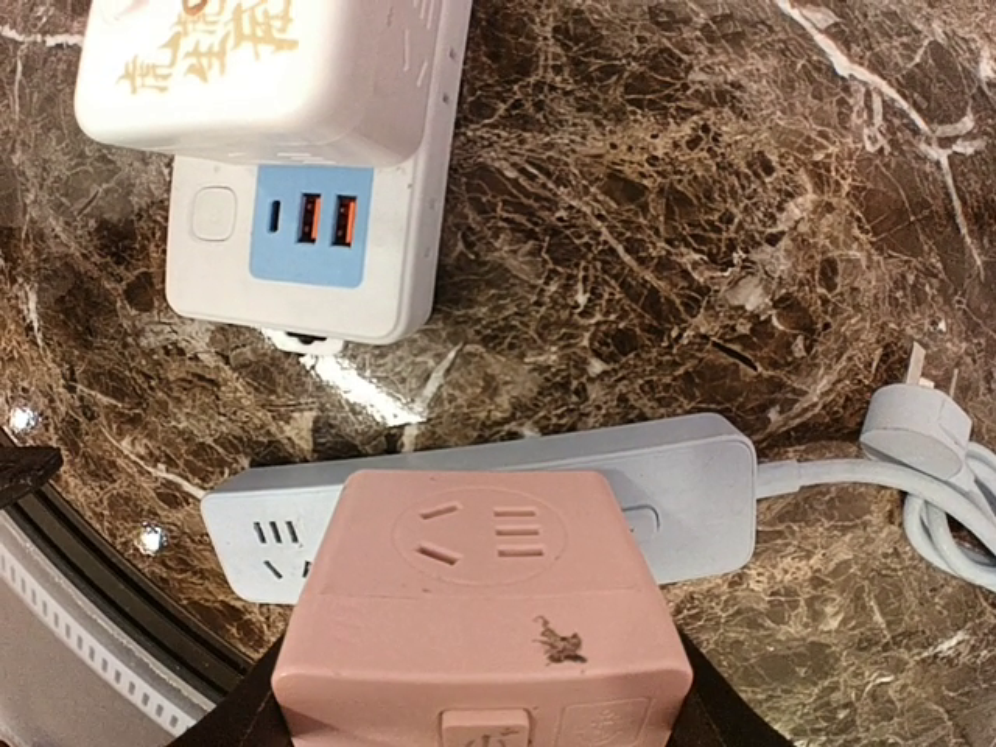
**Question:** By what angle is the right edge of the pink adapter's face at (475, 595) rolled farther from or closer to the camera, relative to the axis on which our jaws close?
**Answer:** farther by 2 deg

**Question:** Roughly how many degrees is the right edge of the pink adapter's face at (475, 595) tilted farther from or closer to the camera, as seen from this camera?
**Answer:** farther by 2 deg

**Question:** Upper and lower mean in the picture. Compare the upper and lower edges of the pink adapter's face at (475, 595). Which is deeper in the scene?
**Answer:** upper

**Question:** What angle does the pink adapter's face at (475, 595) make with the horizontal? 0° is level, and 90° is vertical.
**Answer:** 85 deg

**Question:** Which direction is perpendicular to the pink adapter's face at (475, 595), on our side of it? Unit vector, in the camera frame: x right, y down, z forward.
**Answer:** (0.03, -0.95, -0.32)

